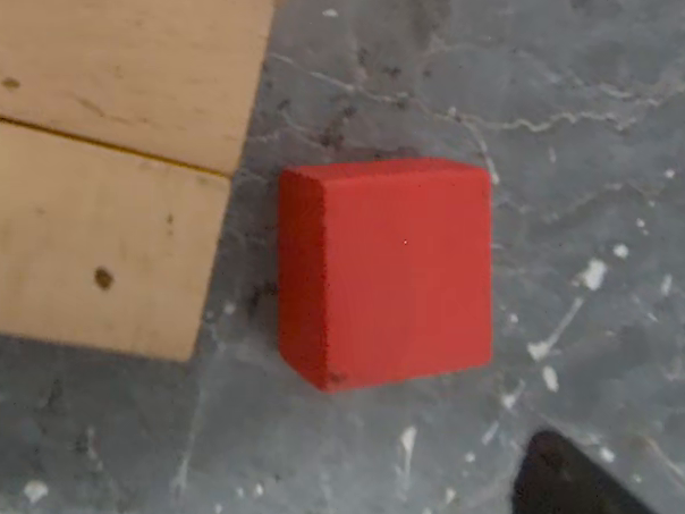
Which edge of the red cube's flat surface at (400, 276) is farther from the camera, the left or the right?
Right
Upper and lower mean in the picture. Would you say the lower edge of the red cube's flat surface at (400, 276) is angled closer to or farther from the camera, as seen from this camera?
Farther
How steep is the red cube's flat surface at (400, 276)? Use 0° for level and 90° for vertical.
1 degree
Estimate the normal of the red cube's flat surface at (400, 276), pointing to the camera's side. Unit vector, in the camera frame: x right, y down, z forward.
x=0.52, y=0.23, z=-0.82
